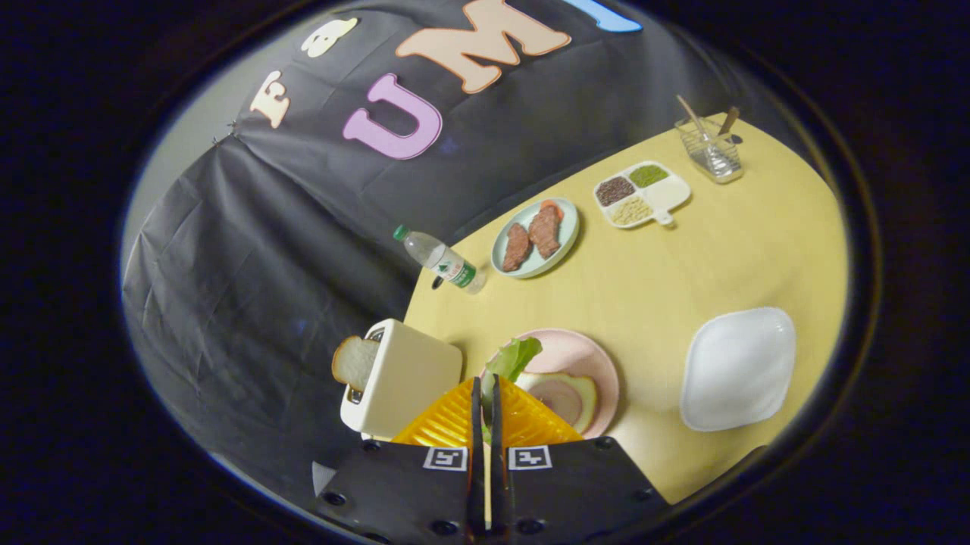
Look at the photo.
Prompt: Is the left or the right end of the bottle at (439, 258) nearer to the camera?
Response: left

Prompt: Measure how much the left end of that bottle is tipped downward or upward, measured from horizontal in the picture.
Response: 35 degrees up

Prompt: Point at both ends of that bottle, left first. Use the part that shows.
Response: (396, 228) and (481, 288)

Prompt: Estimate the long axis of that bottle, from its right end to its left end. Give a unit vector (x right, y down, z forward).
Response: x=-0.69, y=-0.59, z=-0.43

